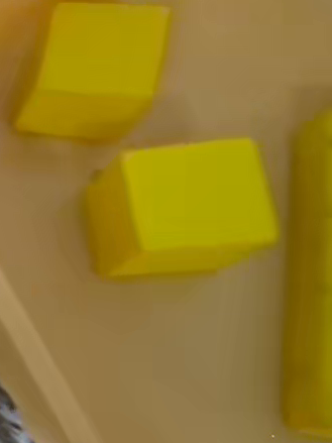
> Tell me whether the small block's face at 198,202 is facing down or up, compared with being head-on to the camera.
up
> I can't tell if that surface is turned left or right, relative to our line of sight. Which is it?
right
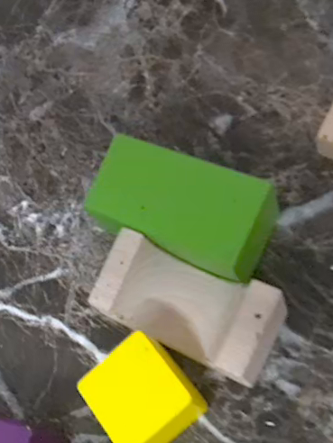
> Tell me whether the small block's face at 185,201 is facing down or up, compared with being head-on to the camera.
up
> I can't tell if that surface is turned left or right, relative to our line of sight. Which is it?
left
